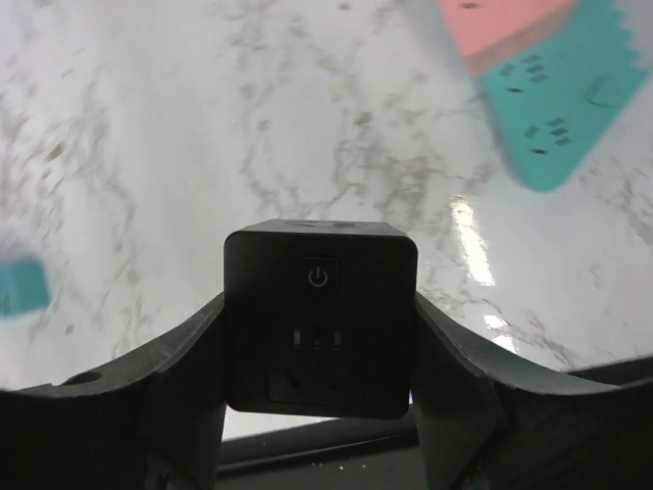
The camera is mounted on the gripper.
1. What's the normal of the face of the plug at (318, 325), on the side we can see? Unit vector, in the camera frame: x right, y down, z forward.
[-0.03, 0.05, -1.00]
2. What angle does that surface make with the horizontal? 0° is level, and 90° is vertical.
11 degrees
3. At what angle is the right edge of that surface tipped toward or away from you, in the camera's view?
3 degrees toward me
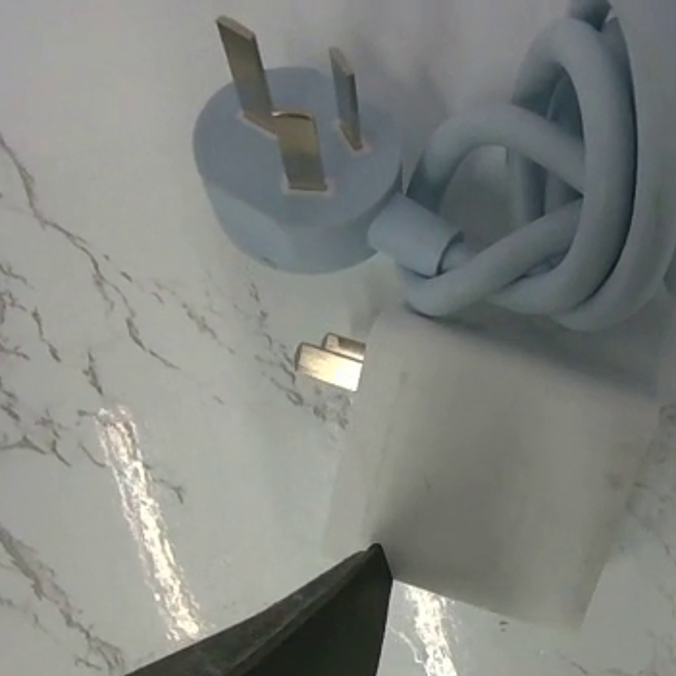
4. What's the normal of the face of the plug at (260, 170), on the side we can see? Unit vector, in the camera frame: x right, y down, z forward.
[-0.07, -0.44, -0.89]
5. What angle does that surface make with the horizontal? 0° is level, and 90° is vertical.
39 degrees
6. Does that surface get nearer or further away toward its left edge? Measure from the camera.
further away
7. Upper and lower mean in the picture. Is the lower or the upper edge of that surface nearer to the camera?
the lower edge
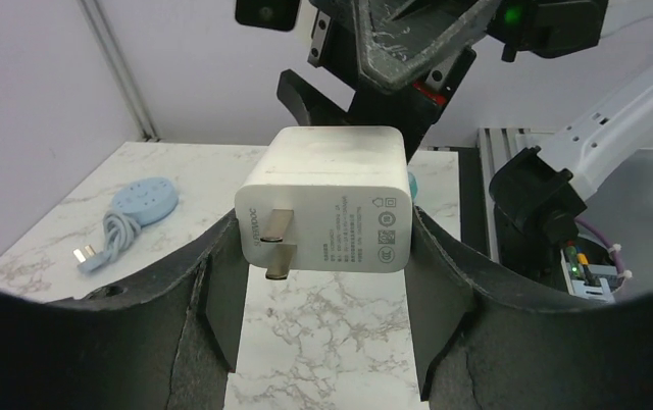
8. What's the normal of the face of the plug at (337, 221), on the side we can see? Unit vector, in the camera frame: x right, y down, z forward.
[-0.13, 0.48, -0.87]
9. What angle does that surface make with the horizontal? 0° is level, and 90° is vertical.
76 degrees
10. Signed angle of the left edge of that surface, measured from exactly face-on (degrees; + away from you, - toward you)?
7
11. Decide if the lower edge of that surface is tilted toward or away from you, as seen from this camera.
away from me
